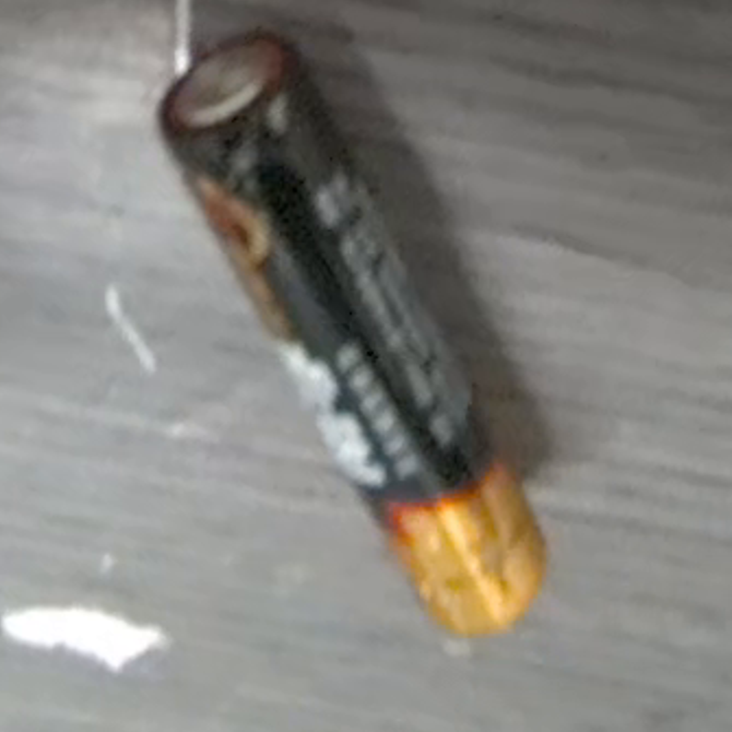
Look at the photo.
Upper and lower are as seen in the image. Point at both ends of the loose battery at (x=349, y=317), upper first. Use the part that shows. (x=204, y=44) and (x=512, y=625)
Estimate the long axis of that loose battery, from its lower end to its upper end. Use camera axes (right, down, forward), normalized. x=-0.41, y=-0.68, z=-0.61
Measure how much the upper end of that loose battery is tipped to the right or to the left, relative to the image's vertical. to the left by 28°
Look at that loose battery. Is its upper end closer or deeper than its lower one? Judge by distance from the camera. closer
